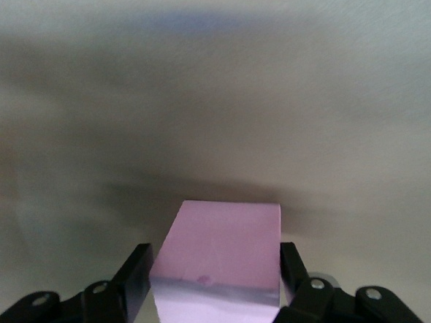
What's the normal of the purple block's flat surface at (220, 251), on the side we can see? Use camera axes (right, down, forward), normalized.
[-0.05, -0.88, -0.47]
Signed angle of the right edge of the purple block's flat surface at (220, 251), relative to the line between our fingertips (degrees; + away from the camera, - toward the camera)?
0
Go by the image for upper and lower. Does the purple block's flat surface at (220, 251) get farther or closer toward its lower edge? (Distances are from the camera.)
Closer.
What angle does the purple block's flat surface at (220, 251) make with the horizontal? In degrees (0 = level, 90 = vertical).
90 degrees.
